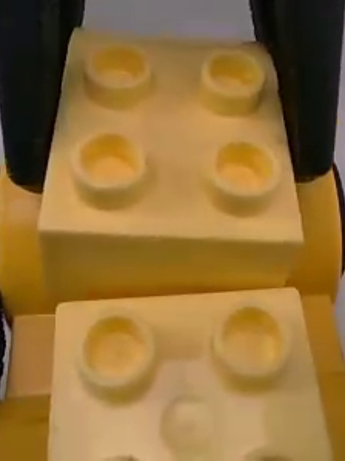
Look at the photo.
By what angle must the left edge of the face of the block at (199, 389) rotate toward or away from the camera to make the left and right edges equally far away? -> turn it away from the camera by 3 deg
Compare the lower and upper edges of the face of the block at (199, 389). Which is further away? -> the upper edge
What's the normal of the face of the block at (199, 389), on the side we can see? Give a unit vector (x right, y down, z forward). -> [0.02, -0.45, -0.89]
